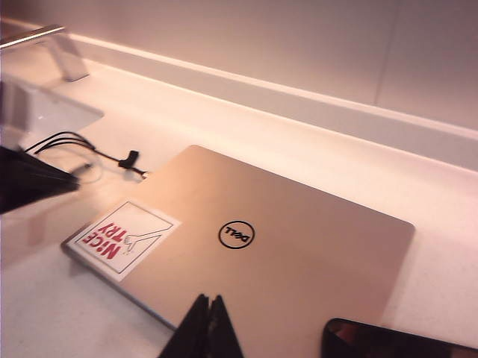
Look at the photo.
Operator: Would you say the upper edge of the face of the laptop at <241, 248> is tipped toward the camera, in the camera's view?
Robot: Nope
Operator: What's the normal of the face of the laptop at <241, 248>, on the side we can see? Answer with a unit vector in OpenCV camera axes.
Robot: (-0.06, -0.76, -0.65)
